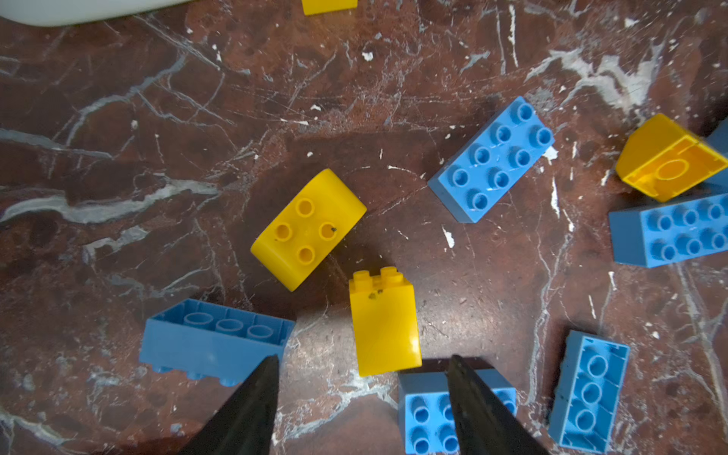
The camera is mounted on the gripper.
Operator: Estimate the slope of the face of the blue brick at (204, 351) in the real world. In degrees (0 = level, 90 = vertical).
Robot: 1 degree
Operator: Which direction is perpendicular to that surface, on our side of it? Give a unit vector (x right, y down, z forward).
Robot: x=0.08, y=0.02, z=-1.00
